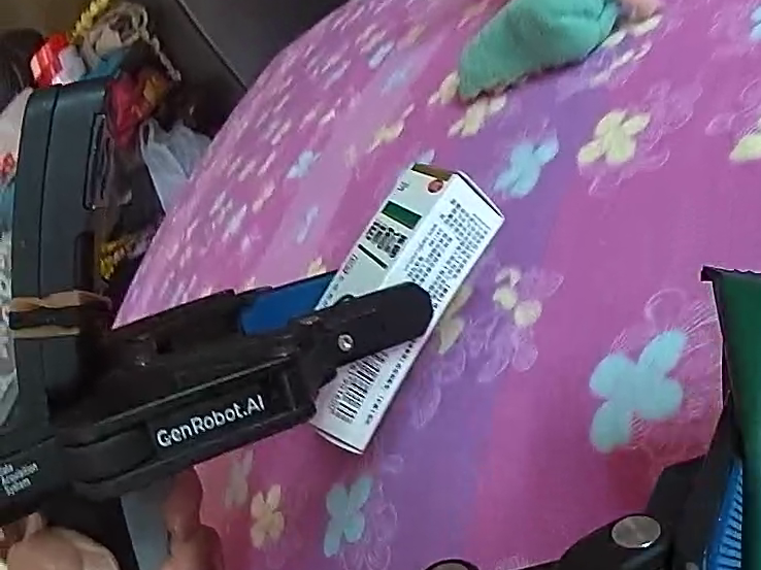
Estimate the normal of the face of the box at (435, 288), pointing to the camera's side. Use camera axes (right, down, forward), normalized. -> x=0.27, y=0.18, z=-0.95
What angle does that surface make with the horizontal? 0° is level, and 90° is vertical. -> 83°
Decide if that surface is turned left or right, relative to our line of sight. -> right
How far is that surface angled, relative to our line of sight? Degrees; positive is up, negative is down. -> -11
